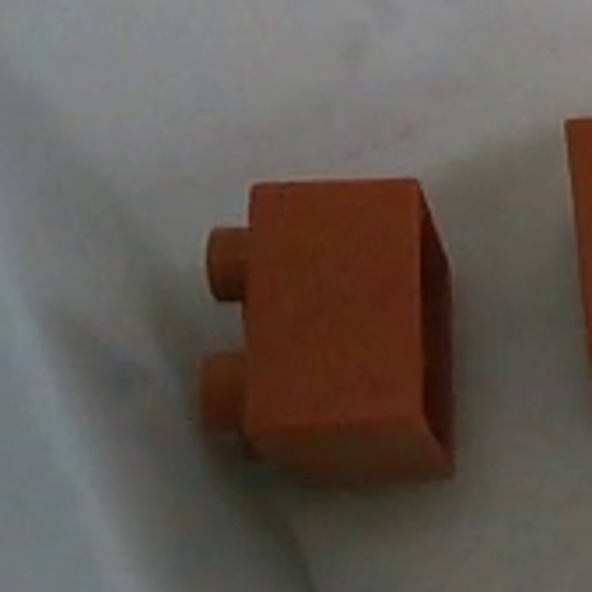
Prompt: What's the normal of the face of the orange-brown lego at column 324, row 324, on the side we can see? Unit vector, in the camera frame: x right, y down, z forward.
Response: (-0.18, -0.33, -0.93)

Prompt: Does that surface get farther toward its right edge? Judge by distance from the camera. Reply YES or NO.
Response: NO

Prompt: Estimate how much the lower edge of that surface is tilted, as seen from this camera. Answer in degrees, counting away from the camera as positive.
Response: -18

